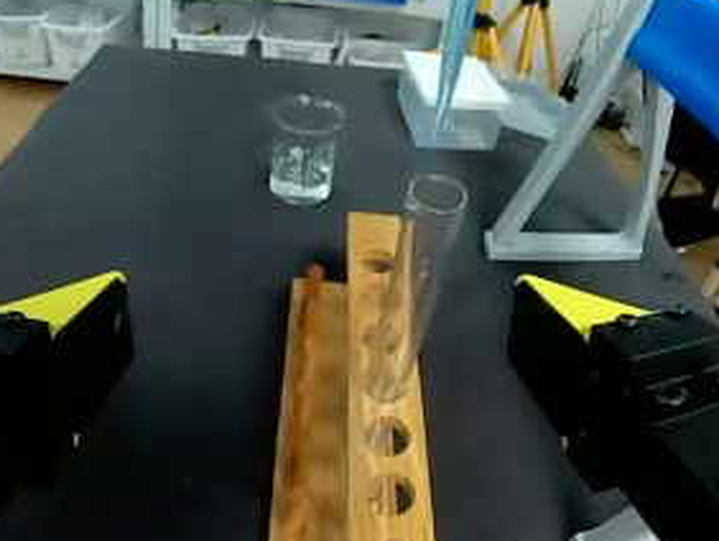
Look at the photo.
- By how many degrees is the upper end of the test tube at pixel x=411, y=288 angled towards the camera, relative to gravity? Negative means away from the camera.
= 0
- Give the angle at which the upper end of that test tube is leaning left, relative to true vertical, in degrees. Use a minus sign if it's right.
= 1
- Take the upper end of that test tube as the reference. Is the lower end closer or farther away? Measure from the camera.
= Farther away.
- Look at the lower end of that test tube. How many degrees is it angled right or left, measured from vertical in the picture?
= Left by 16°.
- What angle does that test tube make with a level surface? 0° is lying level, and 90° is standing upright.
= 89°.
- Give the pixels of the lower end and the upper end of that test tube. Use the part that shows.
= x=377, y=399 and x=440, y=174
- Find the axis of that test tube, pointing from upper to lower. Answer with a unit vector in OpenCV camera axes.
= (-0.12, 0.70, 0.70)
